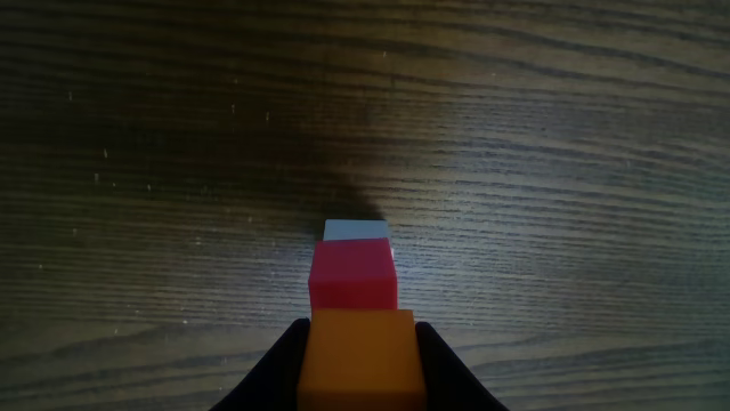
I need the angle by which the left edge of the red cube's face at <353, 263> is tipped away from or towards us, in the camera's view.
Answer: Away from us by 4 degrees
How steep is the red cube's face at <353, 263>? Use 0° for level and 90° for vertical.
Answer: 86 degrees
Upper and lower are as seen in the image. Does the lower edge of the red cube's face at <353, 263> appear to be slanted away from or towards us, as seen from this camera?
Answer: Towards us
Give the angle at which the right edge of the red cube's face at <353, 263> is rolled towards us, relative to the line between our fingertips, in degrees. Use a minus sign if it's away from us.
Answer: 1
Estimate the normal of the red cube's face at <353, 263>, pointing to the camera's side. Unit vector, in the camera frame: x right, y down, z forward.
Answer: [-0.02, -0.92, -0.38]
